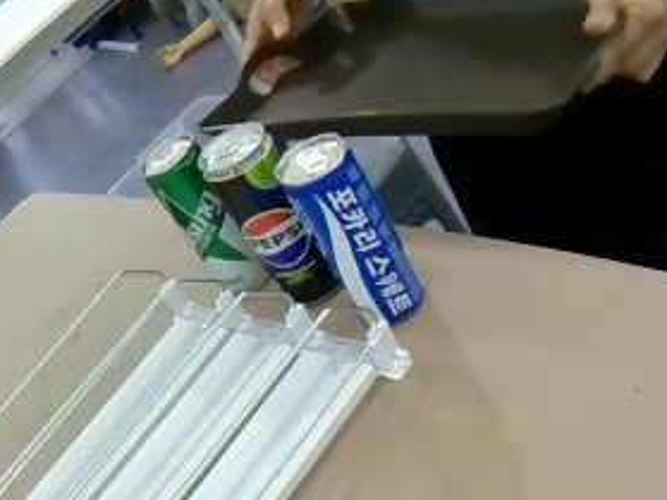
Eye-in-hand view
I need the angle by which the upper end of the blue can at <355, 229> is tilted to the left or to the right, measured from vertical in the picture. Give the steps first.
Ends: upper <298, 141>; lower <408, 318>
Result: 32° to the left

